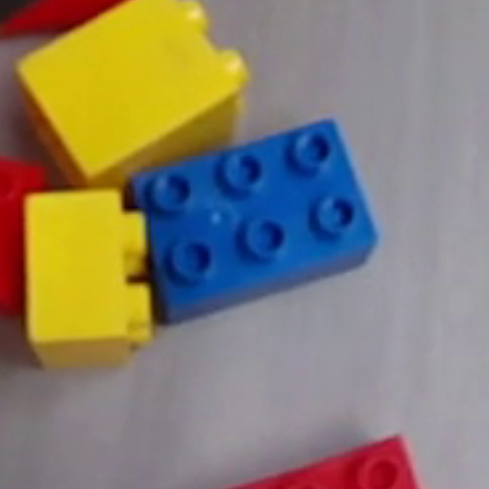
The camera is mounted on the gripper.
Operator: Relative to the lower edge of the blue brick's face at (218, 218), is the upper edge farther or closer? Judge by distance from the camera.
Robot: farther
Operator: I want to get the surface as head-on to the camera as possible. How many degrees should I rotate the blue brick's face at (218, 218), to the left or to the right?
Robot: turn it to the left by 3 degrees
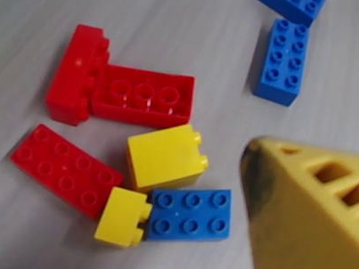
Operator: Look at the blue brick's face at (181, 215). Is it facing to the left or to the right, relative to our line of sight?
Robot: to the right
